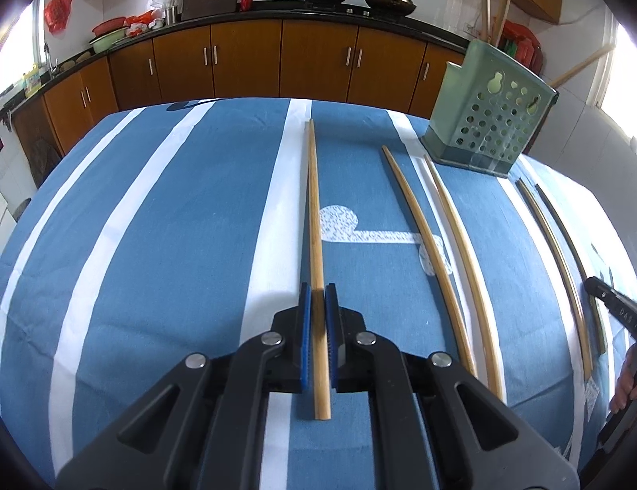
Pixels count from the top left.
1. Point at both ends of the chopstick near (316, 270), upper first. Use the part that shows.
(310, 119) and (323, 419)
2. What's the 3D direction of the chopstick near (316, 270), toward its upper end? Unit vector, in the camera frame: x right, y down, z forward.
(-0.04, -0.80, 0.59)
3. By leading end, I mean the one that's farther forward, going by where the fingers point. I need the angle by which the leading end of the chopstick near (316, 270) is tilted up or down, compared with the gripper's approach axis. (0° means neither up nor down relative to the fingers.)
35 degrees up
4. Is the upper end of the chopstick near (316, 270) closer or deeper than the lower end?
deeper
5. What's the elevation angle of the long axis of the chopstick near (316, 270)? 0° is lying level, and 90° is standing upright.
1 degree
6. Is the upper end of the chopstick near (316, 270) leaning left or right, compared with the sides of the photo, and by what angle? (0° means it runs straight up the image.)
2 degrees left
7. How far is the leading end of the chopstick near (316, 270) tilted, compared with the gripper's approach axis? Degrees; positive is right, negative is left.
-2
